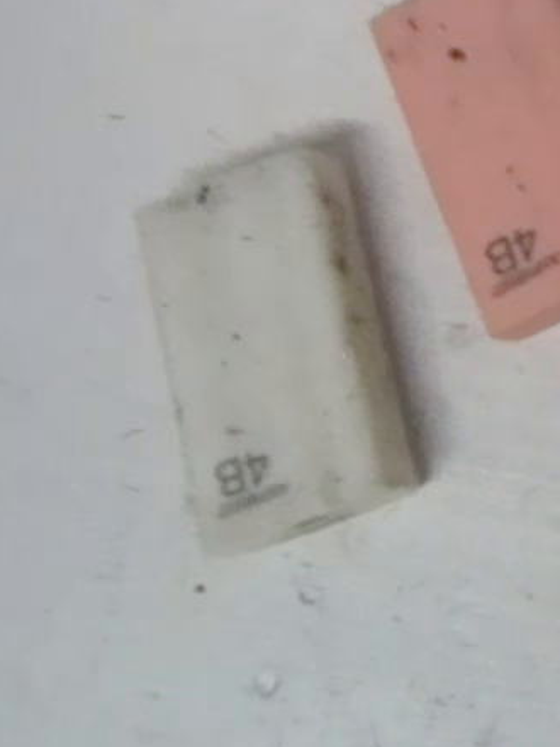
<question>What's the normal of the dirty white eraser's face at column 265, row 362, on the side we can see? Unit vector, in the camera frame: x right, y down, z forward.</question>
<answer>(-0.56, -0.08, -0.83)</answer>
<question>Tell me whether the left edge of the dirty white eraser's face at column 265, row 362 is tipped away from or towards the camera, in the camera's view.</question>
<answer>away</answer>
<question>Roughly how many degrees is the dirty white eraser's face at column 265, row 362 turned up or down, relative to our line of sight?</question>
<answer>up by 6 deg</answer>
